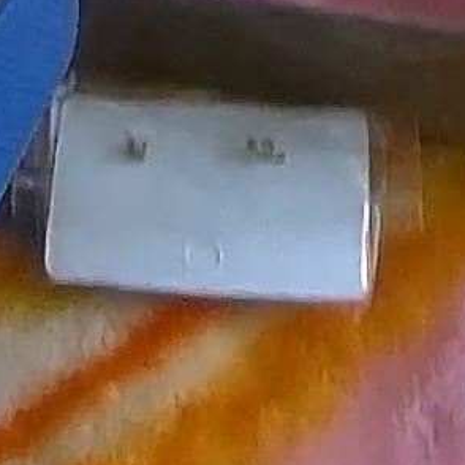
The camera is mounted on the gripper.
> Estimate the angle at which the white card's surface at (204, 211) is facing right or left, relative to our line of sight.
left by 13°
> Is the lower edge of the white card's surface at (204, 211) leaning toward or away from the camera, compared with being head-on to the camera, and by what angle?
toward the camera by 6°
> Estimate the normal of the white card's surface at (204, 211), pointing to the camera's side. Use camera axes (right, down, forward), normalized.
(-0.20, -0.07, -0.98)
